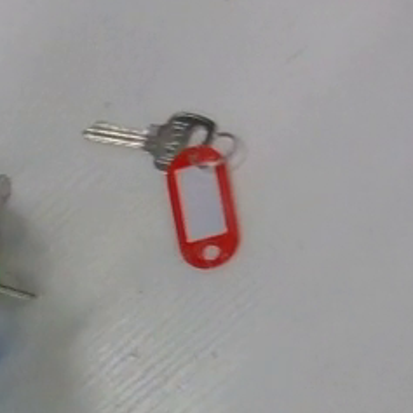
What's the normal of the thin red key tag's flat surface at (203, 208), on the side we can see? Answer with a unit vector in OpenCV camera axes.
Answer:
(-0.14, -0.31, -0.94)
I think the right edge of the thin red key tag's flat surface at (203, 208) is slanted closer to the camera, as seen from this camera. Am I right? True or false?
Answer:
True.
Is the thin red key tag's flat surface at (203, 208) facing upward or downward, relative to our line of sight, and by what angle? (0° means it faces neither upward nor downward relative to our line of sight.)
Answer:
18 deg upward.
